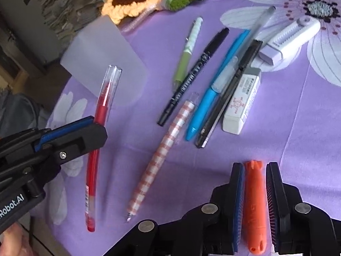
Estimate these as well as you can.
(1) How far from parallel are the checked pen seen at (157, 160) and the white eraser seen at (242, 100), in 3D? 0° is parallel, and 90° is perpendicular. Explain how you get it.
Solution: Ends: upper (192, 100); lower (126, 221)
Axis, lower to upper (right, down, forward): [0.53, -0.85, 0.07]
Other ends: upper (256, 68); lower (228, 133)
Other axis, lower to upper: [0.44, -0.88, 0.16]
Result: 7 degrees
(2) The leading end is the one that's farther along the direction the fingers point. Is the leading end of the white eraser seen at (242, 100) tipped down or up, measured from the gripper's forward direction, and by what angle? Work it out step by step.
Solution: Ends: upper (256, 68); lower (228, 133)
Axis, lower to upper (right, down, forward): [0.44, -0.88, 0.16]
Fingers: [0.37, -0.31, 0.87]
Result: up by 52 degrees
